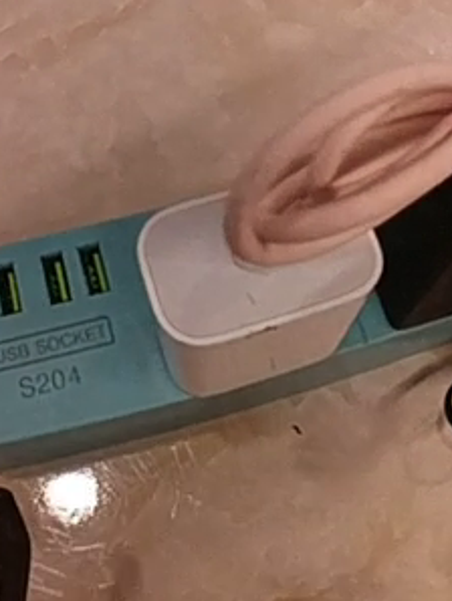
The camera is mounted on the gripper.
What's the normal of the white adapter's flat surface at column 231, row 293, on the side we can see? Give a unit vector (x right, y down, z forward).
x=-0.05, y=-0.28, z=-0.96
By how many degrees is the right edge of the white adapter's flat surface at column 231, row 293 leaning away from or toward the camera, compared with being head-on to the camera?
toward the camera by 3 degrees
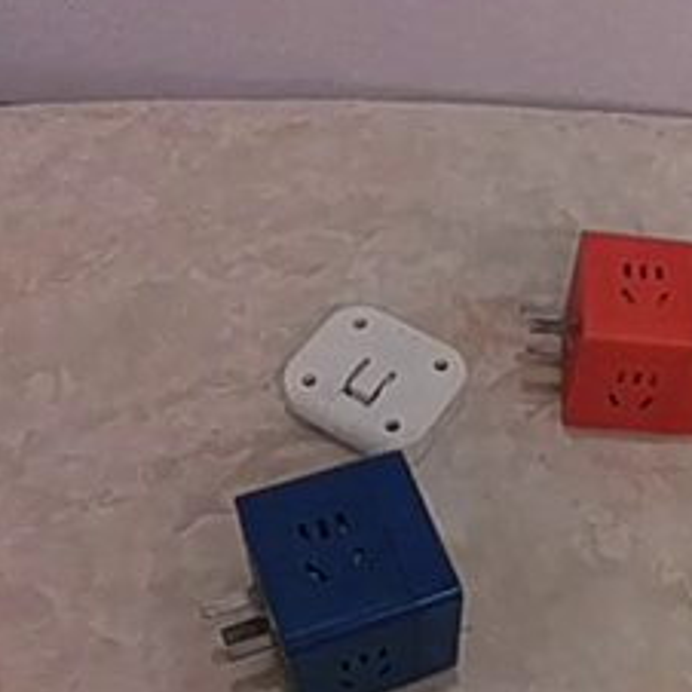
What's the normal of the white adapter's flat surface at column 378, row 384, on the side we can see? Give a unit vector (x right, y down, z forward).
x=-0.03, y=-0.64, z=-0.77
